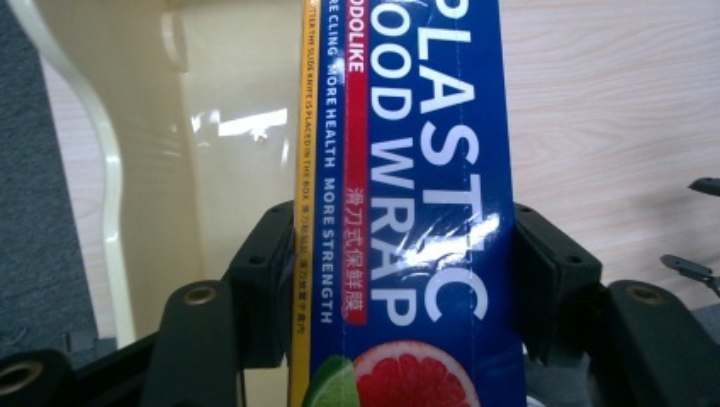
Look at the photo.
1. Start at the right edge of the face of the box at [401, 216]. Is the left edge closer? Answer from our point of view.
yes
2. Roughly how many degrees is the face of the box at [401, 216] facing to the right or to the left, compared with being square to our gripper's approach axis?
5 degrees to the right
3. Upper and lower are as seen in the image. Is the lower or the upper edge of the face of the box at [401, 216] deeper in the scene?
the upper edge
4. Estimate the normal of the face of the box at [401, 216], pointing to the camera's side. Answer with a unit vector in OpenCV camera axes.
[0.08, -0.22, -0.97]
